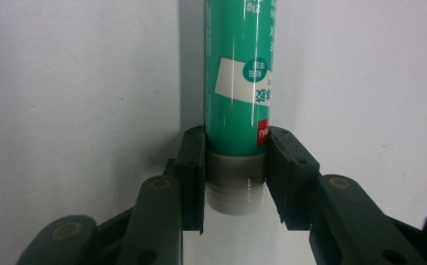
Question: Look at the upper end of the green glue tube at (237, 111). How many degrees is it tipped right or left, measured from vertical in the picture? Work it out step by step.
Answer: Ends: upper (241, 0); lower (232, 214)
Result: right by 2°

